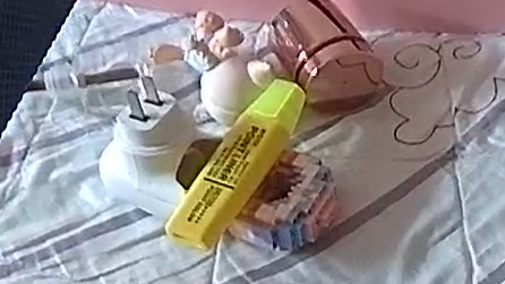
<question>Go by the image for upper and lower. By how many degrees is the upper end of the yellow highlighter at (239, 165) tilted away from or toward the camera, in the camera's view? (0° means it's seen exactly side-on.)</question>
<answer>30 degrees away</answer>
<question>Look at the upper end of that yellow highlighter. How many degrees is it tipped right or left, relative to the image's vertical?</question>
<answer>35 degrees right</answer>
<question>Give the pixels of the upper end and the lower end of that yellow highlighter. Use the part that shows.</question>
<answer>(294, 83) and (182, 244)</answer>
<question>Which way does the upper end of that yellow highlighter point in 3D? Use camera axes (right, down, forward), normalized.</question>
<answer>(0.46, -0.71, 0.52)</answer>
